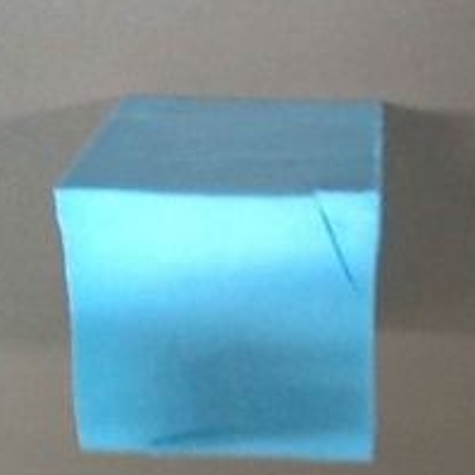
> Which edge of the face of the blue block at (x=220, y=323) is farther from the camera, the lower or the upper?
lower
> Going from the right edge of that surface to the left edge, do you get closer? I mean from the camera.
no
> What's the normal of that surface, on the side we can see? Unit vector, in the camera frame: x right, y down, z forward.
x=-0.11, y=0.37, z=-0.92
